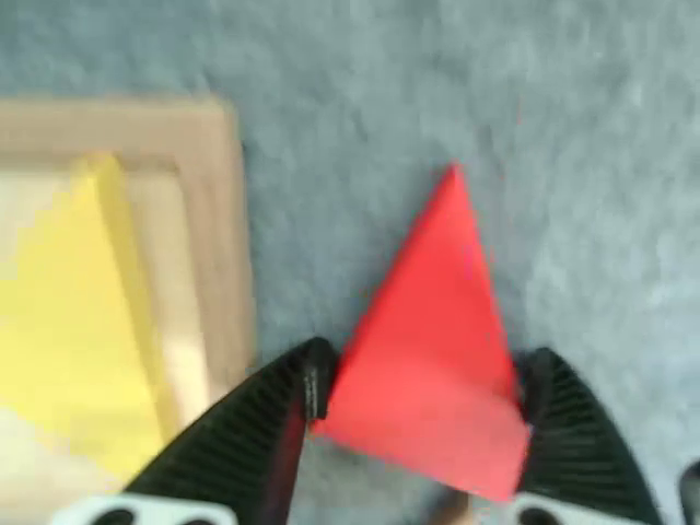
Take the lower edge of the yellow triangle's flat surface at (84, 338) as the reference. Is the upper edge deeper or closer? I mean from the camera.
Closer
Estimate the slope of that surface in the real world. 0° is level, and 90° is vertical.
0°
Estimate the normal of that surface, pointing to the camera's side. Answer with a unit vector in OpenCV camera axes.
[-0.04, 0.45, -0.89]
